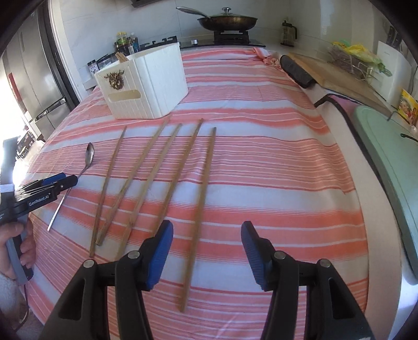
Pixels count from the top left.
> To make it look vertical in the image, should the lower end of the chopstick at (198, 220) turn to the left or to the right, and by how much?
turn it 10° right
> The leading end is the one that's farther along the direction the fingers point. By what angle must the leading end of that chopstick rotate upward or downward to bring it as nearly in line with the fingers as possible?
turn it 41° down
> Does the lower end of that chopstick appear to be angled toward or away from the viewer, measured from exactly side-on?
toward
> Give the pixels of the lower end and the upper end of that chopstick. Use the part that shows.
(182, 312) and (214, 127)
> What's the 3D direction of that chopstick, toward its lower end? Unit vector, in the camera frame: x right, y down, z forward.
x=-0.13, y=0.78, z=-0.61
